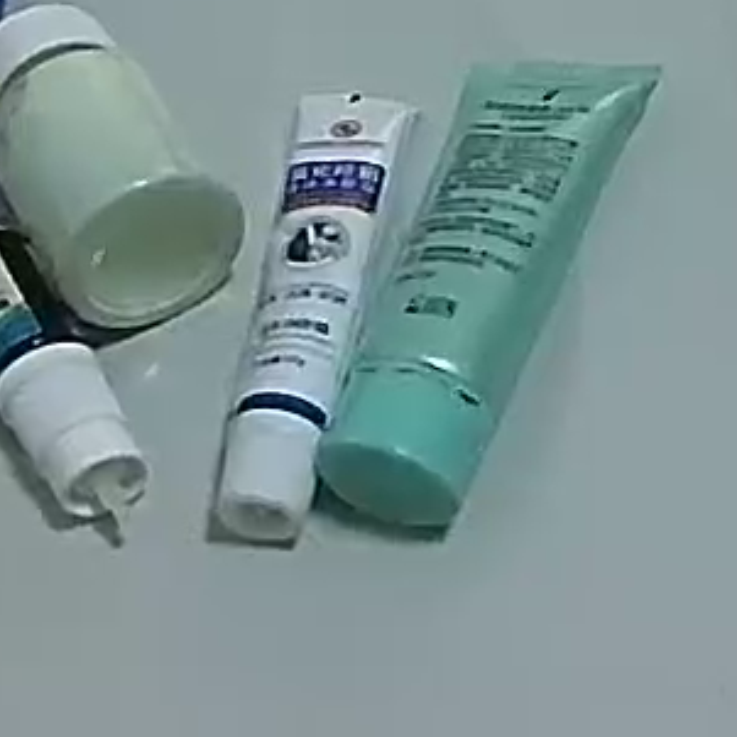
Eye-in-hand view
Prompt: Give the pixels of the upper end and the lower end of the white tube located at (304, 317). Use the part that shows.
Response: (360, 93) and (249, 540)

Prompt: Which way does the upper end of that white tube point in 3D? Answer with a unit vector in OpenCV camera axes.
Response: (0.15, -0.77, 0.62)

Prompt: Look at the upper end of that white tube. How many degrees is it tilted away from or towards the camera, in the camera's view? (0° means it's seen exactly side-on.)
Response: 41° away from the camera

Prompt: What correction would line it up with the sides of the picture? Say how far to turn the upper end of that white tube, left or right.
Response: turn it 14° left

